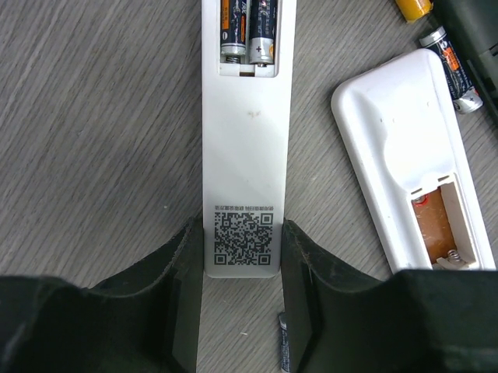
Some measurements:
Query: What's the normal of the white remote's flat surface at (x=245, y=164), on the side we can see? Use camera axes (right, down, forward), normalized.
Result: (0.05, 0.22, -0.97)
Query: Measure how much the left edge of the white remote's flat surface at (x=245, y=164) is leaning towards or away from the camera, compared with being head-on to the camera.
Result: 2 degrees towards
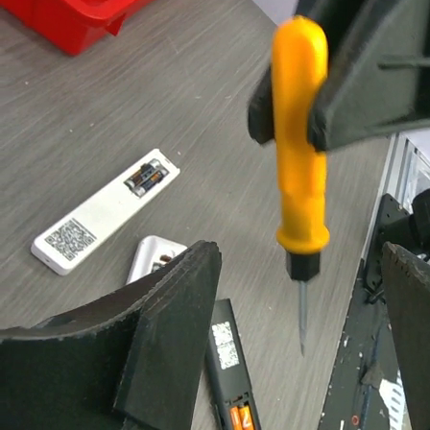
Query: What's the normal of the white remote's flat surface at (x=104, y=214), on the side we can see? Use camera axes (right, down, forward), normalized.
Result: (0.47, -0.39, -0.79)
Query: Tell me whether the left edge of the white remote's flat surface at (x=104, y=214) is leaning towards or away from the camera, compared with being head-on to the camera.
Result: towards
